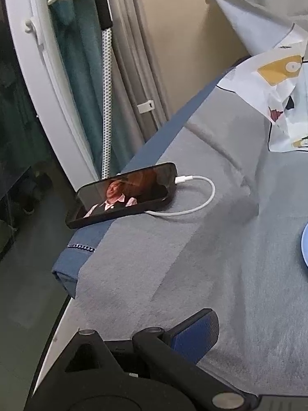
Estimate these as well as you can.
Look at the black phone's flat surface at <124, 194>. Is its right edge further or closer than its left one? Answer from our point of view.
closer

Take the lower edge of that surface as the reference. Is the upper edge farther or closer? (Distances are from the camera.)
farther

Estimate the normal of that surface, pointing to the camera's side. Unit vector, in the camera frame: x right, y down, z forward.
(-0.35, -0.71, -0.61)

